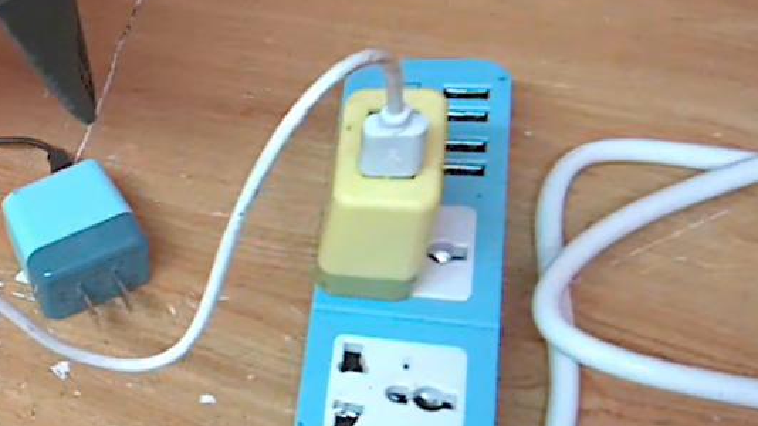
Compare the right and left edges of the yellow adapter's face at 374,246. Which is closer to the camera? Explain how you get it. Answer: Normal (right, down, forward): (-0.10, 0.77, -0.63)
Result: The right edge.
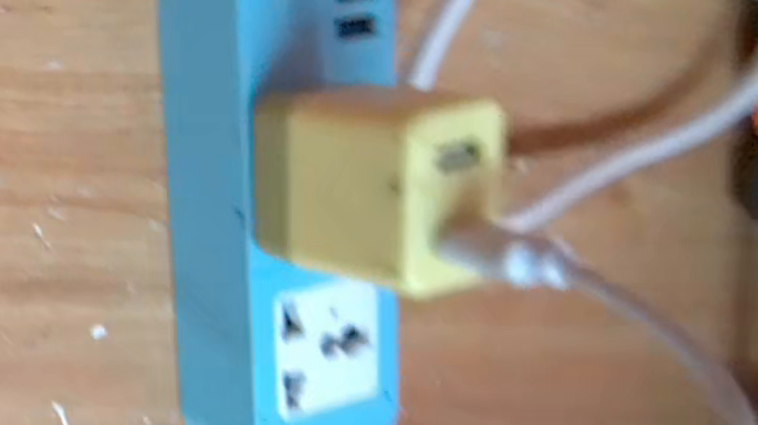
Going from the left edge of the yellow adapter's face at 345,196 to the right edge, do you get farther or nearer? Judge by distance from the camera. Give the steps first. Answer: Normal (right, down, forward): (-0.65, 0.18, -0.74)
Result: Nearer.
